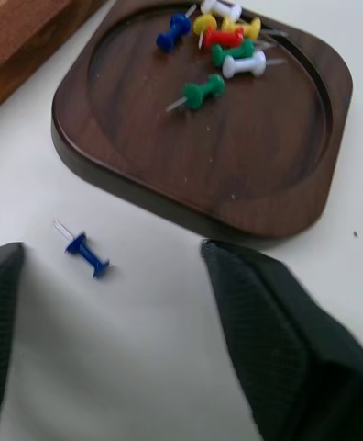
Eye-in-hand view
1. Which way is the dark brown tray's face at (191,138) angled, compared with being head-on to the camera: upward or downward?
Upward.
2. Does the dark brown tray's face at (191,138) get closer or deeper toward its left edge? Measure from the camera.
Closer.
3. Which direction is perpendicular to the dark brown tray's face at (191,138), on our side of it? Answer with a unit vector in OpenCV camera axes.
[0.34, -0.40, -0.85]
